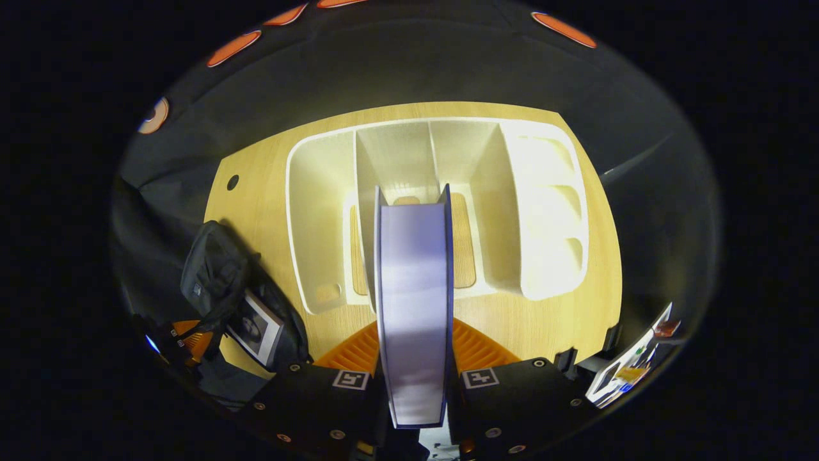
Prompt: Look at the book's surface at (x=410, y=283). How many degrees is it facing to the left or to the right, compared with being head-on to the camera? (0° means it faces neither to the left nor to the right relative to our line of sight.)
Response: 2 degrees right.

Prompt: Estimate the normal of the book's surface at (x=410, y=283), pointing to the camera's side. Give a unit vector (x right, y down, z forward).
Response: [0.02, -0.16, -0.99]

